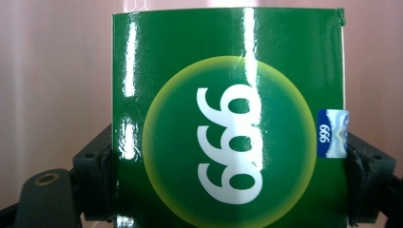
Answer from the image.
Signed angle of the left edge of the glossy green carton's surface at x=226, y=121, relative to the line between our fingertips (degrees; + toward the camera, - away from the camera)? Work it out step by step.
Normal (right, down, forward): x=-0.02, y=0.03, z=-1.00
Line between the fingertips: x=1.00, y=0.01, z=0.01
Result: -1

